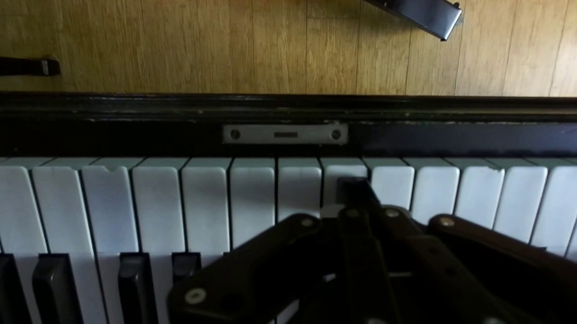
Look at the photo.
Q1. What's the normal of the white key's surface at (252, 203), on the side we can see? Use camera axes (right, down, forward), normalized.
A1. [0.05, 0.29, -0.96]

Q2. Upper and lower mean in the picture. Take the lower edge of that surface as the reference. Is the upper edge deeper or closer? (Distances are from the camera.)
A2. closer

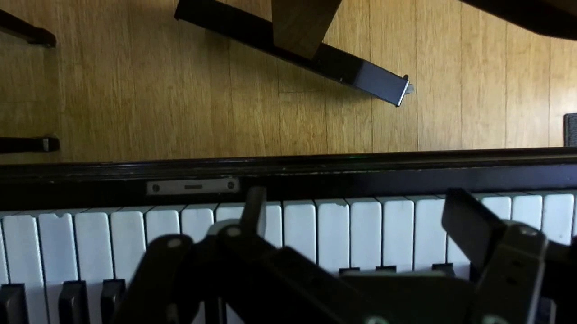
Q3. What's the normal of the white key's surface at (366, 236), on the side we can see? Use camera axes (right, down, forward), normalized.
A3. [0.04, 0.11, -0.99]

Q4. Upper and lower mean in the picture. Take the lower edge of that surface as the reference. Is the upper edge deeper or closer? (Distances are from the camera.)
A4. closer

